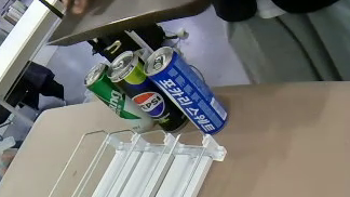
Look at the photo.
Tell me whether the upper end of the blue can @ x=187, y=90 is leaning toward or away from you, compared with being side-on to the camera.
Toward me.
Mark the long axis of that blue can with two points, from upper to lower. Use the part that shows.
x=152, y=54 and x=221, y=128
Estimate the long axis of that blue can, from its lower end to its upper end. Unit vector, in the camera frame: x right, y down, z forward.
x=-0.62, y=-0.63, z=-0.47
